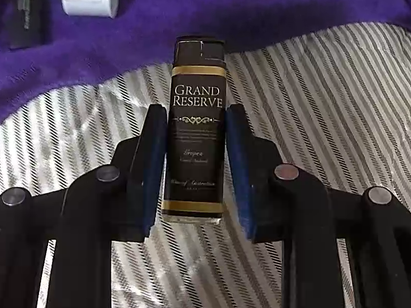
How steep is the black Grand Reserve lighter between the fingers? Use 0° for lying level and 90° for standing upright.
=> 5 degrees
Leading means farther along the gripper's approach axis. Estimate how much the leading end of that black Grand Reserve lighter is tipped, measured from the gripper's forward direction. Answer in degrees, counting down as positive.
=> -46
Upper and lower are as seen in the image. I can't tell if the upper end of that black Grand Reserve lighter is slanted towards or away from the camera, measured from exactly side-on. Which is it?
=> away
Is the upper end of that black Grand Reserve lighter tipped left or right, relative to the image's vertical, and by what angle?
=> right by 4 degrees
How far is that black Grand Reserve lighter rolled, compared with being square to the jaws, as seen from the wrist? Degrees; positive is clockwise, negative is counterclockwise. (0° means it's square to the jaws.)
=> 5
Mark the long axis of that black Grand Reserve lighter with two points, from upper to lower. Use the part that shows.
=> (202, 36) and (190, 223)
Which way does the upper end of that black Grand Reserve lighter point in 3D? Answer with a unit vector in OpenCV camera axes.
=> (0.06, -0.99, 0.12)
